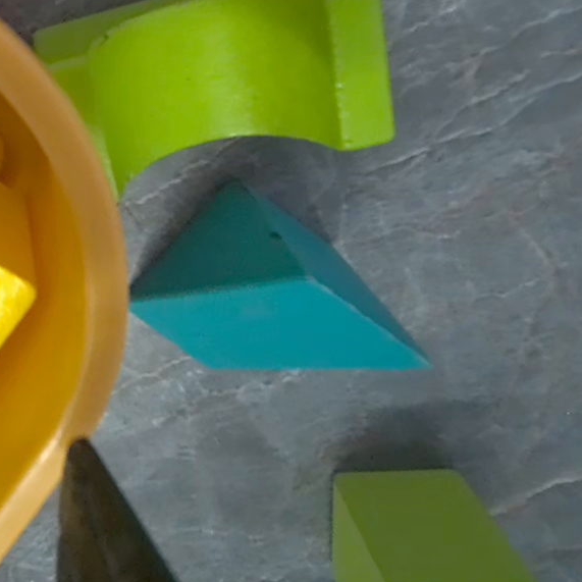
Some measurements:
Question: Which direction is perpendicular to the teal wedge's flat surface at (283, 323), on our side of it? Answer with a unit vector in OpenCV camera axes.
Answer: (-0.24, 0.85, -0.47)

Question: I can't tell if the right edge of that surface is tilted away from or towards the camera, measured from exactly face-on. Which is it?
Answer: Towards

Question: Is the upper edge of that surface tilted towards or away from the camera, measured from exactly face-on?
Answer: Towards

